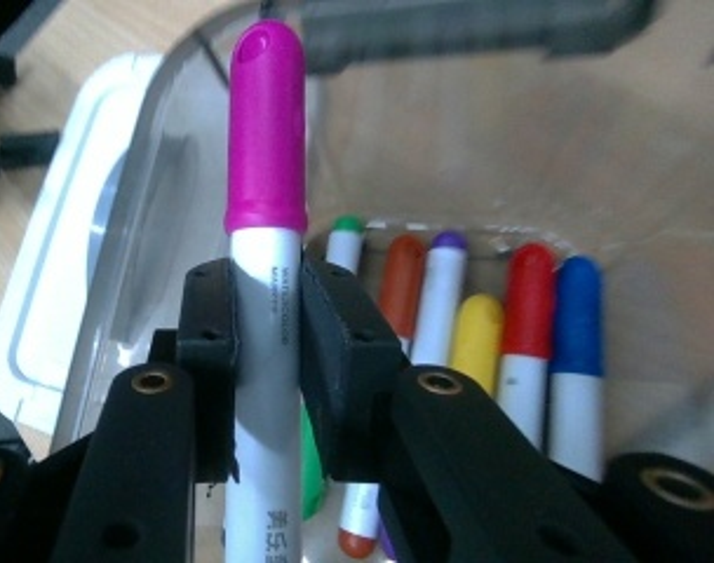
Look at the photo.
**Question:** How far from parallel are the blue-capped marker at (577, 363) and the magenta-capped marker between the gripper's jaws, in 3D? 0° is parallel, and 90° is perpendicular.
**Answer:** 11 degrees

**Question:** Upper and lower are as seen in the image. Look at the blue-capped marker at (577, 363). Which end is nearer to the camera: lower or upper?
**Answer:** the lower end

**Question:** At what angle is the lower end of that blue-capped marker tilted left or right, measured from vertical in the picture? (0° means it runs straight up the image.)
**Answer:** 1 degree left

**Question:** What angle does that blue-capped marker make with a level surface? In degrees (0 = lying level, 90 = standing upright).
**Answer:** 3 degrees

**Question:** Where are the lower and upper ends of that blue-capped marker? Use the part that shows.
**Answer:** (575, 475) and (579, 256)

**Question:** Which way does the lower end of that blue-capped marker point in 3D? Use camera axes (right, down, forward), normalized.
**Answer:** x=-0.10, y=0.96, z=-0.25

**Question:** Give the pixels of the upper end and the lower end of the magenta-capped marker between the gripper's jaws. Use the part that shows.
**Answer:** (267, 20) and (269, 231)

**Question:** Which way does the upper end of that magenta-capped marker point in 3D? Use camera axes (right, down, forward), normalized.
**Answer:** x=-0.03, y=-0.99, z=0.12

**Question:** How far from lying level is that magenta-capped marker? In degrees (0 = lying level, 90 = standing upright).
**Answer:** 11 degrees

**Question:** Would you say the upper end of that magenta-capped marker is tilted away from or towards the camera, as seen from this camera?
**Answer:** away from the camera

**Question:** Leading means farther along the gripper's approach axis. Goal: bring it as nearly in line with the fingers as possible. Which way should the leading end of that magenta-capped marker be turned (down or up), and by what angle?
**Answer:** turn it 65 degrees down

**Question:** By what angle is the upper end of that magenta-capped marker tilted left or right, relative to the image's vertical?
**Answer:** 1 degree left

